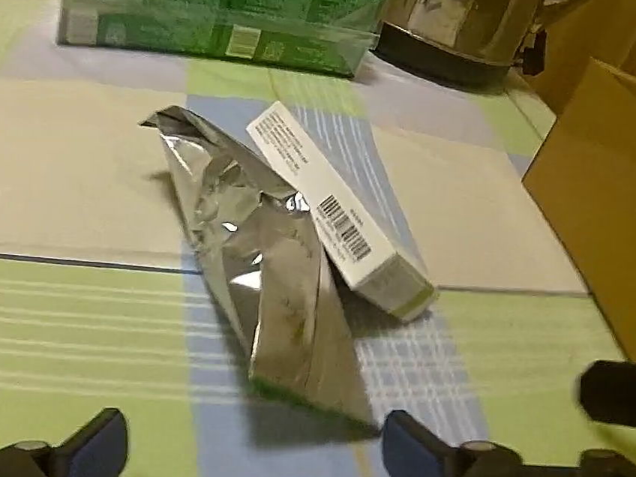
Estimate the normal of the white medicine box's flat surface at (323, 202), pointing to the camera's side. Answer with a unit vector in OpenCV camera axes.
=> x=-0.32, y=-0.44, z=-0.84
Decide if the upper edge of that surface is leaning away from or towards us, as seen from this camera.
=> Away.
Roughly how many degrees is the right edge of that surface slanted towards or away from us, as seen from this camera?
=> 21 deg towards.
